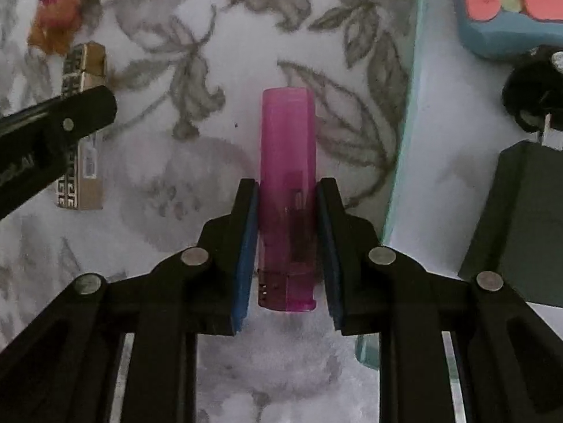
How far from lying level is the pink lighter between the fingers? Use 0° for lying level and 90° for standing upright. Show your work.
Ends: upper (292,87); lower (282,311)
Axis, lower to upper (right, down, forward): (0.04, -1.00, -0.05)
Up: (-0.26, 0.04, -0.97)
Result: 0 degrees

